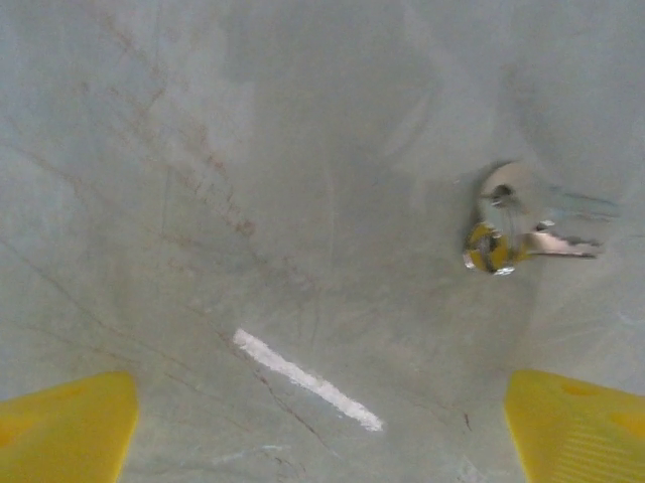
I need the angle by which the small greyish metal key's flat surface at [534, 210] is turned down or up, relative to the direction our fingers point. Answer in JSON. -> {"direction": "up", "degrees": 3}
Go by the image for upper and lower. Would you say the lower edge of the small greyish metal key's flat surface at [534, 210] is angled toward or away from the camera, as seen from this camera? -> away
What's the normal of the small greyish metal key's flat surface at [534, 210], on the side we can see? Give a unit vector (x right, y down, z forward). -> [0.04, 0.38, -0.92]
